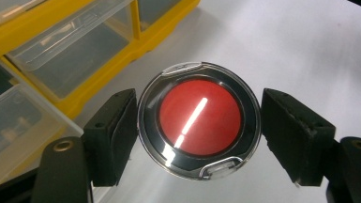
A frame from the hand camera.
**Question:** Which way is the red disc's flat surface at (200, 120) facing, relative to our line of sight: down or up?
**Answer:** up

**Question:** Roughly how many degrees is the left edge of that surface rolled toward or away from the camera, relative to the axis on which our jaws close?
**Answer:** 2 degrees toward the camera

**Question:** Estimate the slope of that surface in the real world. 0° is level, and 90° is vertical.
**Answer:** 6 degrees

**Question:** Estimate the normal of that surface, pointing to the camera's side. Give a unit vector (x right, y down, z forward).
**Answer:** (0.03, -0.38, -0.93)

